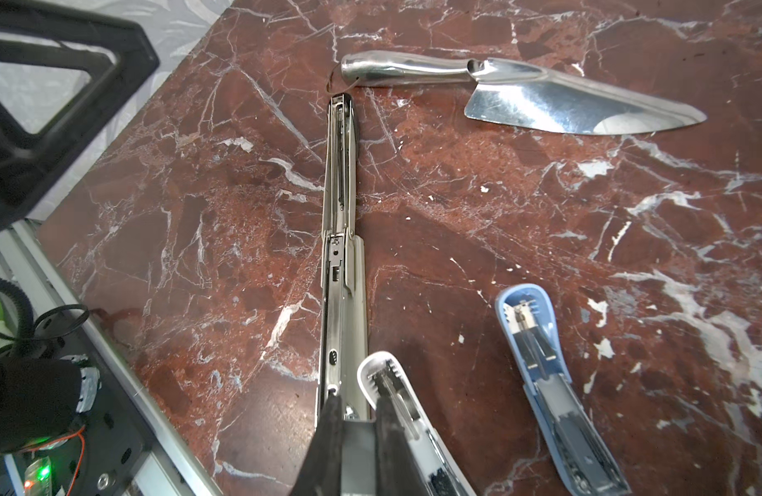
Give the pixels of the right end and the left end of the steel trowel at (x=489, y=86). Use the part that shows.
(x=699, y=129) and (x=336, y=54)
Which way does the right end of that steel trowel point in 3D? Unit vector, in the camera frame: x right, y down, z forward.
[0.90, 0.37, -0.23]
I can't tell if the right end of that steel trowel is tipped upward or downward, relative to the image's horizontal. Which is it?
downward
